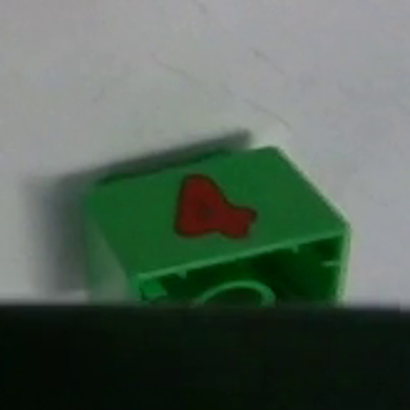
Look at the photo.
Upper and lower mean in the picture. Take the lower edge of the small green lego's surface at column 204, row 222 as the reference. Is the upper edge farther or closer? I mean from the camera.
Farther
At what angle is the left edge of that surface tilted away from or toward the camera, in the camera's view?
Toward the camera by 2°
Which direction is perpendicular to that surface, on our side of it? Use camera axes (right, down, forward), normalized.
[0.03, -0.69, -0.73]
